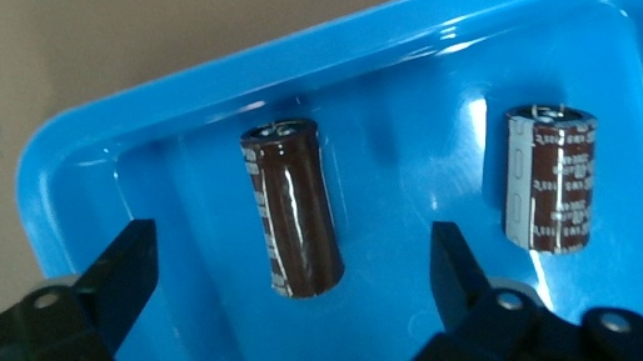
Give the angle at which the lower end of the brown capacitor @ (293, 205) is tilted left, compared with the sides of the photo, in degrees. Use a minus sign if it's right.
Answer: -10
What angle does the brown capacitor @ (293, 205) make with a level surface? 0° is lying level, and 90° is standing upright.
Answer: 1°
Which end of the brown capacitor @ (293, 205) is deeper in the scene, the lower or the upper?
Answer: Lower
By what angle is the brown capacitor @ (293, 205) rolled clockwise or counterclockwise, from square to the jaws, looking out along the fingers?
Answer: Counterclockwise by 8°
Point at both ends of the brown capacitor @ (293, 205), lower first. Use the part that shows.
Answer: (309, 296) and (277, 121)
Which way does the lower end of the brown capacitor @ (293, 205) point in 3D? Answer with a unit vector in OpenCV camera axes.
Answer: (0.16, 0.92, 0.36)
